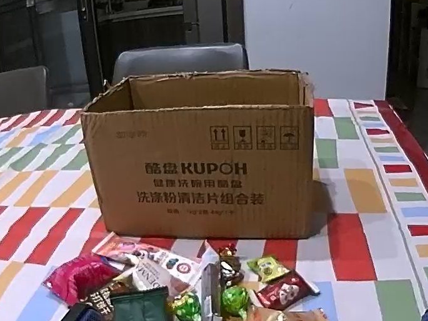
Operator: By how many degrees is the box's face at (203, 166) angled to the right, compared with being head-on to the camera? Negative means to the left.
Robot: -12
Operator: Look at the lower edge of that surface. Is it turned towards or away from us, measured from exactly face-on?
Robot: away
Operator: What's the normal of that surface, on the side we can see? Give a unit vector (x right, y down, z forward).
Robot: x=-0.17, y=0.47, z=-0.87
